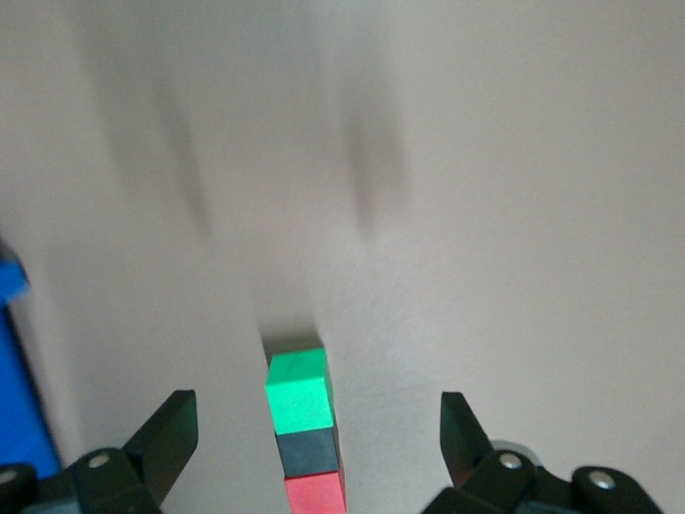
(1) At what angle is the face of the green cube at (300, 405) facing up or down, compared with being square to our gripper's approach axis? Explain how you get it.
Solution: Normal (right, down, forward): [-0.02, 0.19, -0.98]
Fingers: [0.01, -0.08, 1.00]
Result: Down by 7 degrees
